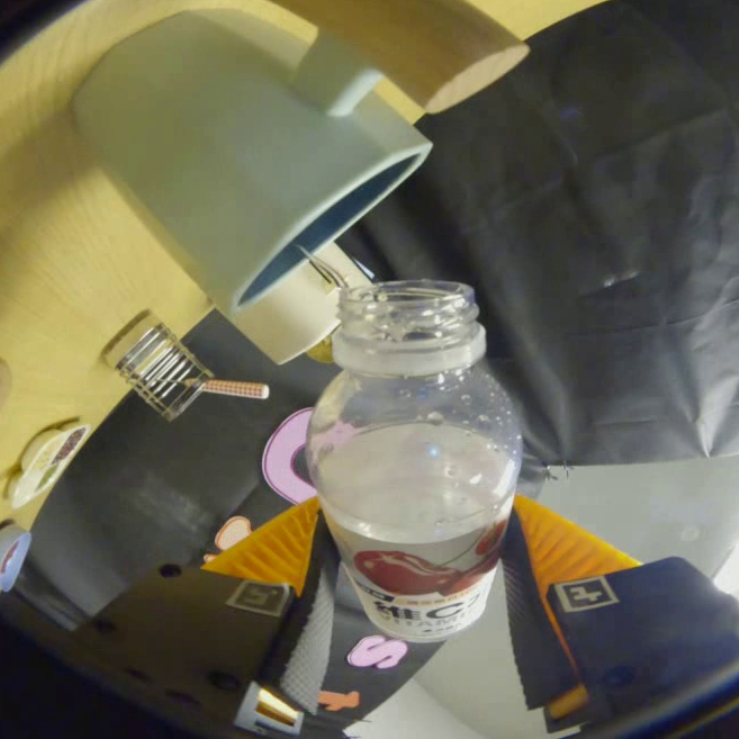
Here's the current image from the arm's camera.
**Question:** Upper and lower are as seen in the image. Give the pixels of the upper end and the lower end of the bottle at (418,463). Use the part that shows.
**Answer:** (412,281) and (426,641)

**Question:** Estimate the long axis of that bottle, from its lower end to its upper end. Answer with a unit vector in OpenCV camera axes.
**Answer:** (-0.04, -0.99, -0.11)

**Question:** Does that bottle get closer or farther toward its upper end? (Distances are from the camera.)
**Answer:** closer

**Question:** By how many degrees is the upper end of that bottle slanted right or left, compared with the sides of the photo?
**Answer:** left by 2°

